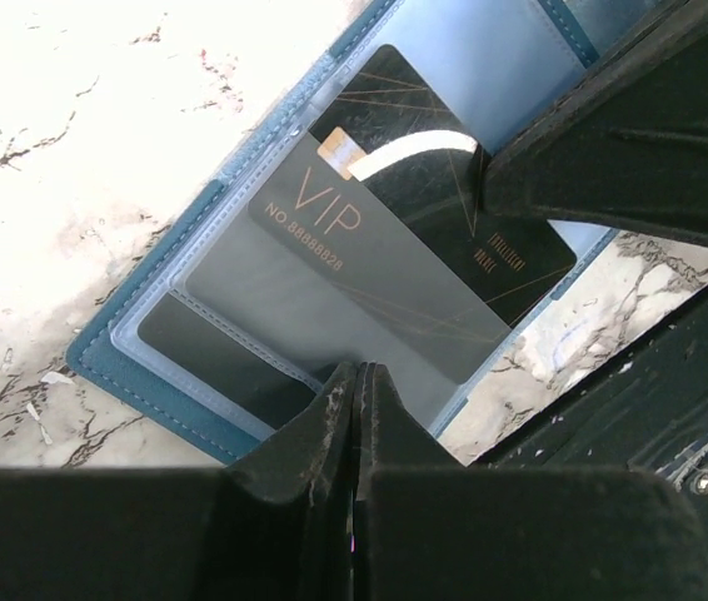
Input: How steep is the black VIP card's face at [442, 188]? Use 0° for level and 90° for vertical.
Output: 4 degrees
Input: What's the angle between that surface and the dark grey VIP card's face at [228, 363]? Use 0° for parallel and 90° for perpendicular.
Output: 3 degrees
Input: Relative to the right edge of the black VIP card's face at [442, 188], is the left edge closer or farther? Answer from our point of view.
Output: closer
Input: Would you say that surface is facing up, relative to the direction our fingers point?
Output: yes
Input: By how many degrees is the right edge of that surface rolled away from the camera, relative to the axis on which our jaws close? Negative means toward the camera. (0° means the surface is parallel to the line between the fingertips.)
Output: 18
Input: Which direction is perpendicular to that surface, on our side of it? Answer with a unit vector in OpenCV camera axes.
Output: (0.26, 0.23, -0.94)
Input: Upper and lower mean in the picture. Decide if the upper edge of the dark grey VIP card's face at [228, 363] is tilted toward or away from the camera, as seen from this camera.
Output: toward
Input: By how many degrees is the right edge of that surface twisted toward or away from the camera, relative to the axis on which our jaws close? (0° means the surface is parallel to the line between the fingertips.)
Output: away by 17 degrees
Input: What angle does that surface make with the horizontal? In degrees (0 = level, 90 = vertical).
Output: 5 degrees
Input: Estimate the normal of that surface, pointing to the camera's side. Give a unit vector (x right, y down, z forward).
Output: (0.24, 0.18, -0.95)
